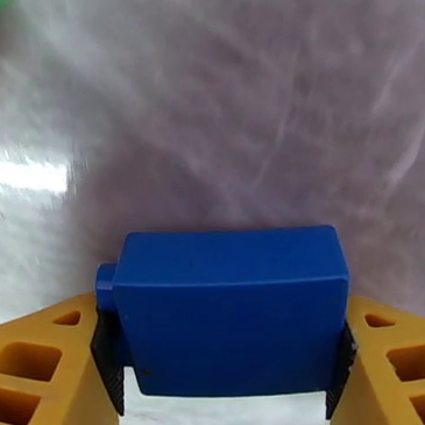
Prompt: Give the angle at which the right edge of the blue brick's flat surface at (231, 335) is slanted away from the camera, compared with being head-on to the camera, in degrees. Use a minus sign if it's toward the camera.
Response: -1

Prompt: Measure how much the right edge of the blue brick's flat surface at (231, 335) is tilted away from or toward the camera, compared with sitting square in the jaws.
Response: 2 deg toward

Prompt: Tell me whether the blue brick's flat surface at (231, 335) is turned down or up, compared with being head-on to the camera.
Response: down

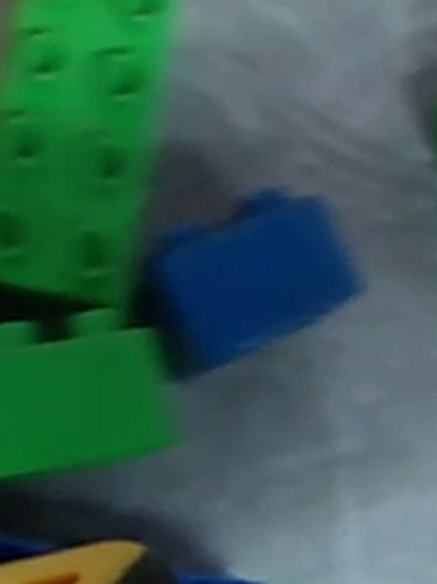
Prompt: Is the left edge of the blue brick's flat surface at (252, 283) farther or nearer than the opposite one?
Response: nearer

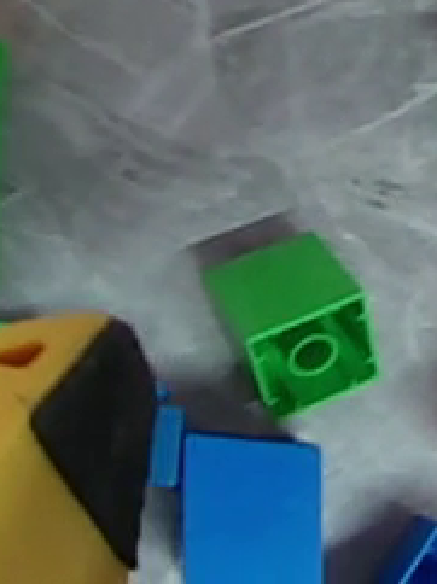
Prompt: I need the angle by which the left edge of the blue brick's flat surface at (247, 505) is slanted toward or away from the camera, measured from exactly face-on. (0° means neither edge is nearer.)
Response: 8 deg toward

